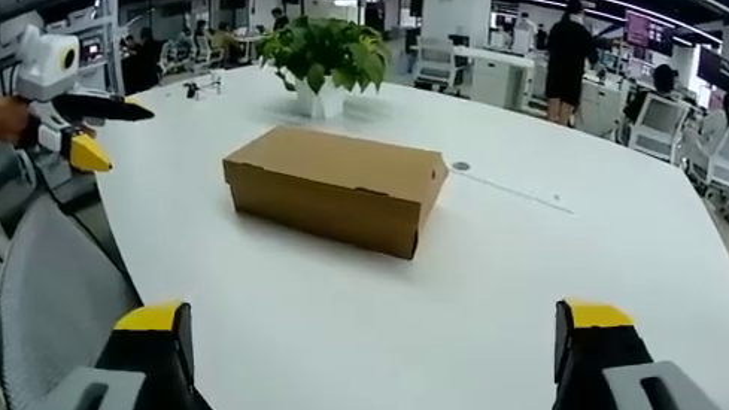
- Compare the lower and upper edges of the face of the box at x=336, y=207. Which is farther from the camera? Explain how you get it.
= Normal (right, down, forward): (-0.35, 0.53, -0.77)
Result: Lower
